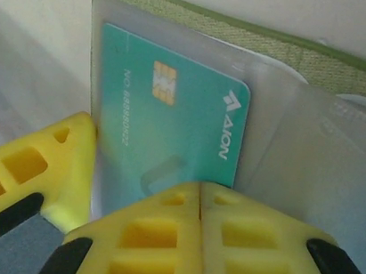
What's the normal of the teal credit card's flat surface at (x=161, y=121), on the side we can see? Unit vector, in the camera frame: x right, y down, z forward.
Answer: x=-0.67, y=0.37, z=-0.64
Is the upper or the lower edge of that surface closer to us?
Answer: upper
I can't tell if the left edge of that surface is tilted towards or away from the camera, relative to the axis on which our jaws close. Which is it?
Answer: away
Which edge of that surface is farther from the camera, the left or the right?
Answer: left
